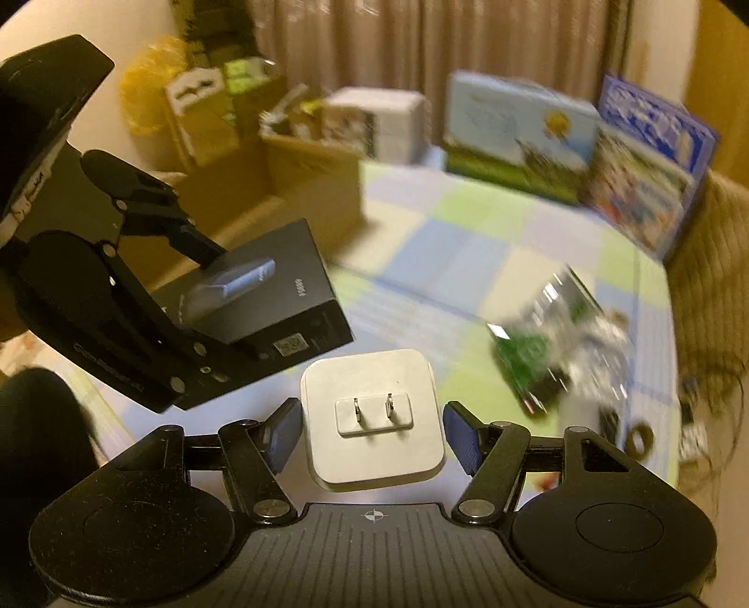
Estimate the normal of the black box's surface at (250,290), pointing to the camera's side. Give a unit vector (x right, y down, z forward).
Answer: [-0.16, -0.63, -0.76]
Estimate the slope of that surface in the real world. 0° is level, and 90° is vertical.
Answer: 9°
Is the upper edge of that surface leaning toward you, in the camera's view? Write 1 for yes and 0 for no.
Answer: 0
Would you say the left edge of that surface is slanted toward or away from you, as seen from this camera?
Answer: Away from me
